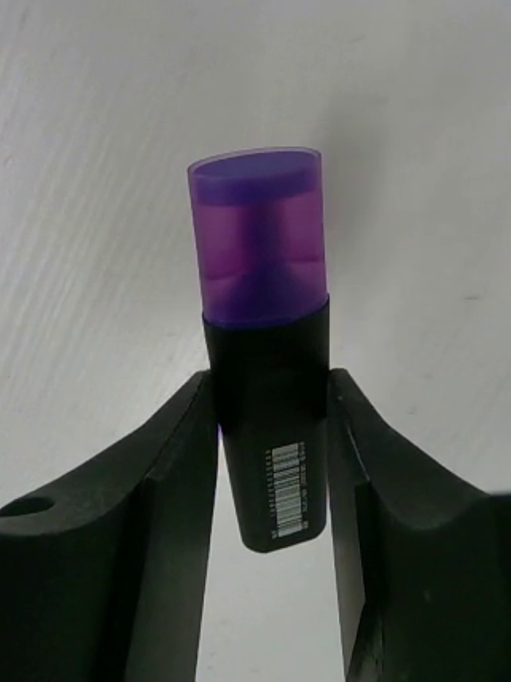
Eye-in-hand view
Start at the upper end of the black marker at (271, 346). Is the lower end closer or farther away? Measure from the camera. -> farther away
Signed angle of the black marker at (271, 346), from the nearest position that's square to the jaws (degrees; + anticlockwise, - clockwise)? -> 2
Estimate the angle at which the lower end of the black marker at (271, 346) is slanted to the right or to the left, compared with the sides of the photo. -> to the right by 4°
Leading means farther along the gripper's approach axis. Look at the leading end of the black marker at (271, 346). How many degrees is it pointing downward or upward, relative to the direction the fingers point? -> upward by 68°
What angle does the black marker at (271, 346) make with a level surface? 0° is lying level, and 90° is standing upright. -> 8°
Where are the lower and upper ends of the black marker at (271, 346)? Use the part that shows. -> (285, 550) and (257, 150)
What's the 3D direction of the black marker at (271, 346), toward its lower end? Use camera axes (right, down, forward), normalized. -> (0.07, 0.85, 0.52)
